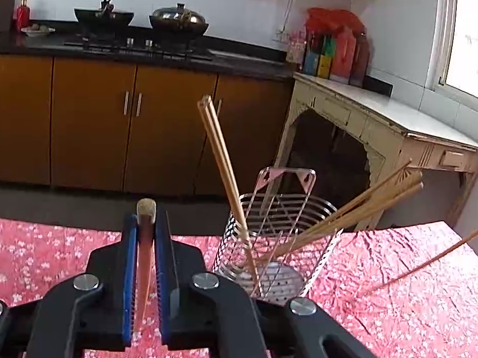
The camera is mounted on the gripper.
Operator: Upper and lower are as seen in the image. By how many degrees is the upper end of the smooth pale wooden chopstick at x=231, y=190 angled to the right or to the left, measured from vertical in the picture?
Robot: 16 degrees left.
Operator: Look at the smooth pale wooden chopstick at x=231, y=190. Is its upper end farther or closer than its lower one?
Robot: Closer.
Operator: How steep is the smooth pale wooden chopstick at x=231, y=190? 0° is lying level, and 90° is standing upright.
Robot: 61 degrees.
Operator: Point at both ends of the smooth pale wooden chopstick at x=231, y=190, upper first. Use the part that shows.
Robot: x=202, y=96 and x=256, y=284
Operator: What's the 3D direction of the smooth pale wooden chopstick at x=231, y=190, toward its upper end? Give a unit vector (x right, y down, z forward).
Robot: [-0.23, -0.81, -0.53]
